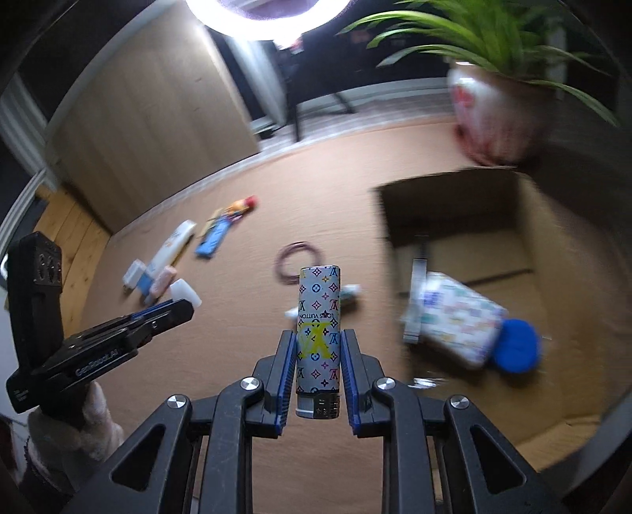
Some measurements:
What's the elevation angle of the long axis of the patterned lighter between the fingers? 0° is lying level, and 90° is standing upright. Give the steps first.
Ends: lower (317, 419); upper (318, 265)
Axis, upper to lower (right, down, forward): [-0.01, 0.92, -0.40]
Up: [-0.30, -0.53, -0.79]
Result: 9°.

